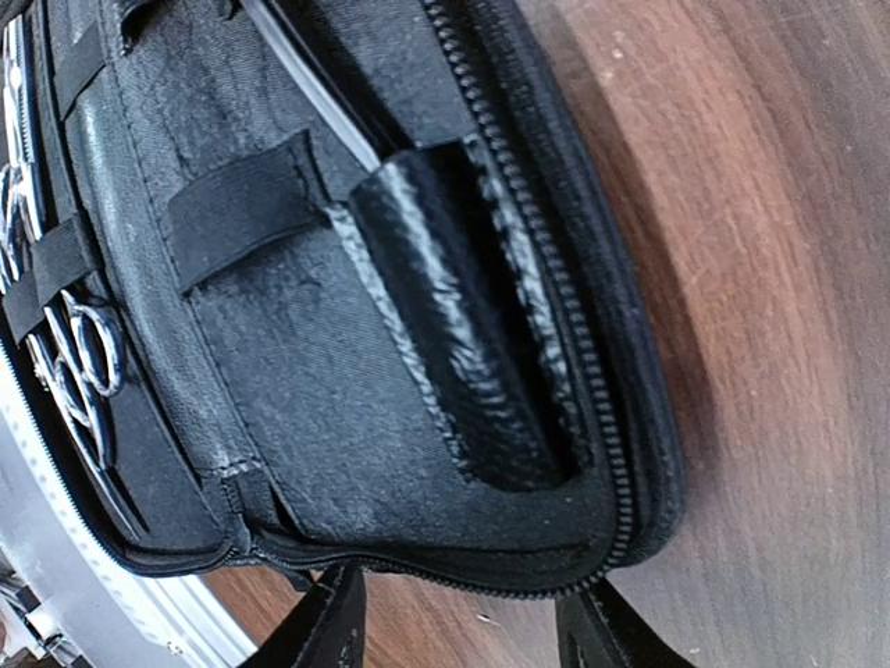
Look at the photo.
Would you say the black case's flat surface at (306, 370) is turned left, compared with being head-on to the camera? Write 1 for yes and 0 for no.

1

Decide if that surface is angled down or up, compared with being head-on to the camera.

down

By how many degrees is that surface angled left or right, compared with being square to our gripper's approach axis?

19° left

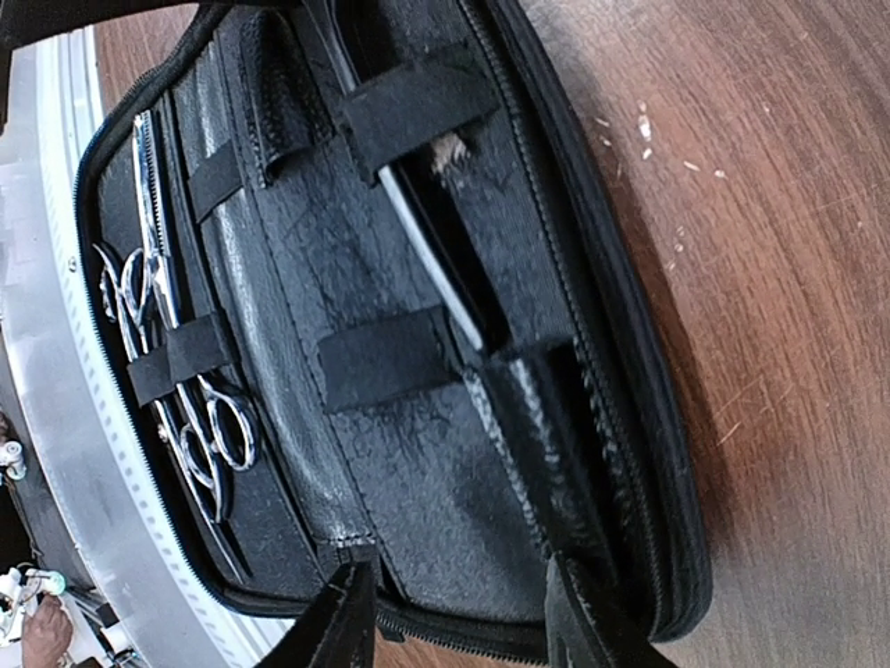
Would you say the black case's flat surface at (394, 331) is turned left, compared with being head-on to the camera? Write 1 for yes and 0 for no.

1

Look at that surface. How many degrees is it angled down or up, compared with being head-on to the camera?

14° down

